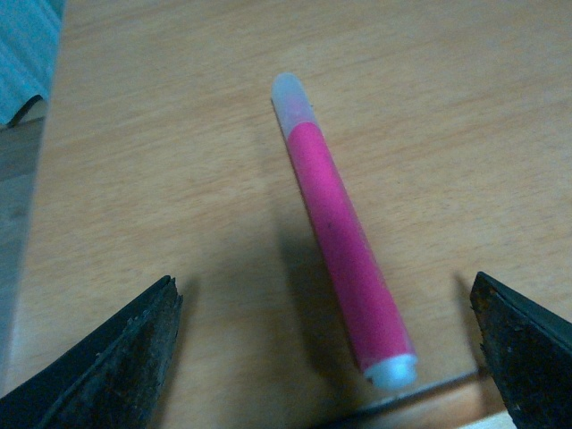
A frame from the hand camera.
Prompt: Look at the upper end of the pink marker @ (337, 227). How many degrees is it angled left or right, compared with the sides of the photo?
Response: left by 21°

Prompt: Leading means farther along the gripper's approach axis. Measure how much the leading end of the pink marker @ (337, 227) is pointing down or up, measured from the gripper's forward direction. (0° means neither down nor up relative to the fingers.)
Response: up by 25°

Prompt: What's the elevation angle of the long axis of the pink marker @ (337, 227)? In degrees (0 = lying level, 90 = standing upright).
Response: 0°

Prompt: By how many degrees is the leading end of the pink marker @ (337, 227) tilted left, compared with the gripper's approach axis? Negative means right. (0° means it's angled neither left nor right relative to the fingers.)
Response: 15

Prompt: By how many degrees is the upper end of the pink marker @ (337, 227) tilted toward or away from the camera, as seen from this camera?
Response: away by 37°

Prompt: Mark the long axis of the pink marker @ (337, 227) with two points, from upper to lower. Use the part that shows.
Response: (277, 75) and (399, 388)

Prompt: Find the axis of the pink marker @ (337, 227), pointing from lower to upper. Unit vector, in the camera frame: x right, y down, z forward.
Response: (-0.23, -0.79, 0.57)

